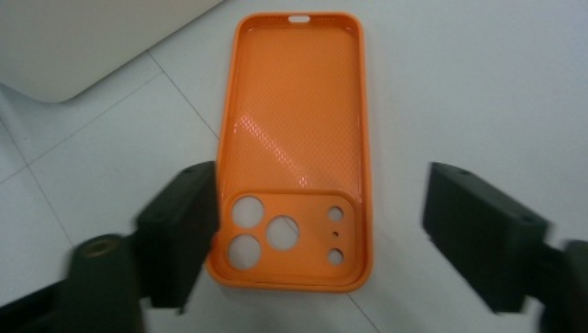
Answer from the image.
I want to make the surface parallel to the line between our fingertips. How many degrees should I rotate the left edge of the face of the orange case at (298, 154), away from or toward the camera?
turn it 4° toward the camera
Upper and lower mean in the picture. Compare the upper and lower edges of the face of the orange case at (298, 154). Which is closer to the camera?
lower
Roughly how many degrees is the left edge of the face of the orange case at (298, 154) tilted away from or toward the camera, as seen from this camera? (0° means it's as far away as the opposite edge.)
2° away
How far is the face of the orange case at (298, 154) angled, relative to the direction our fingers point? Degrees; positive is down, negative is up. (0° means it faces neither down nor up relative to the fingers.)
-36
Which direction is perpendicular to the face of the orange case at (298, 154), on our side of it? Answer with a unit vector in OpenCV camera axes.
[-0.05, -0.31, -0.95]
